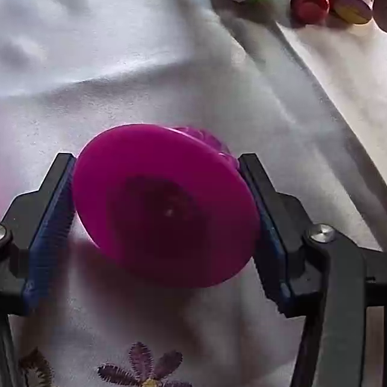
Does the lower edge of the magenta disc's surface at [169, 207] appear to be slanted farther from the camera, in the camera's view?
yes

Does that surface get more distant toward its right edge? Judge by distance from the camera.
no

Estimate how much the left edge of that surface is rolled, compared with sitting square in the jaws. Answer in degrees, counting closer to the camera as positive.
-17

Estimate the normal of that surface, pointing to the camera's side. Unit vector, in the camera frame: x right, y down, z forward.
(-0.18, 0.48, -0.86)

